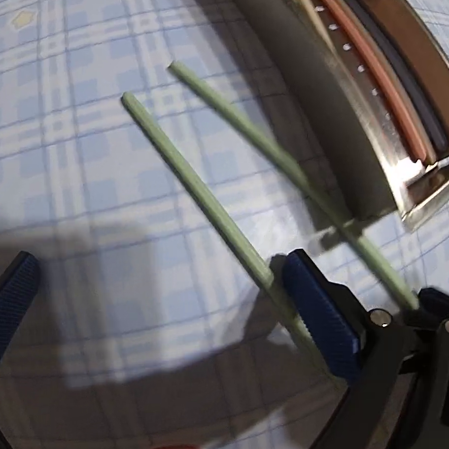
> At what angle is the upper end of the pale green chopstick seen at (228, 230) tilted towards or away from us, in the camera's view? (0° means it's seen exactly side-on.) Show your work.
Ends: upper (124, 93); lower (326, 367)
Axis, lower to upper (right, down, forward): [-0.60, -0.80, -0.03]
Result: Towards us by 4 degrees
